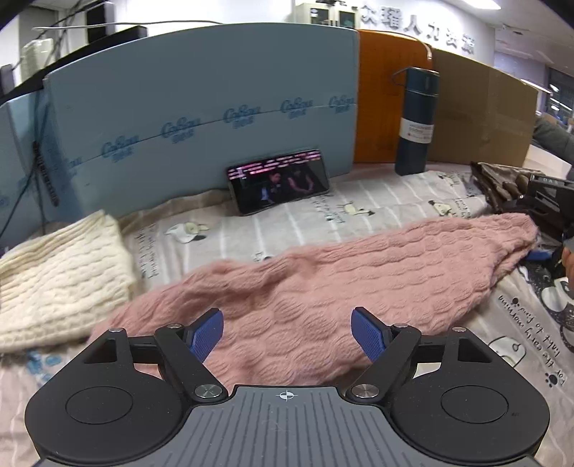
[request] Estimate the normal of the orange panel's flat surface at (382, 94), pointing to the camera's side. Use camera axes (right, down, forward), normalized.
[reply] (0.07, 0.58, -0.81)
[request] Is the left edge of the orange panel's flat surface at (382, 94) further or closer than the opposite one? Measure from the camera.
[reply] closer
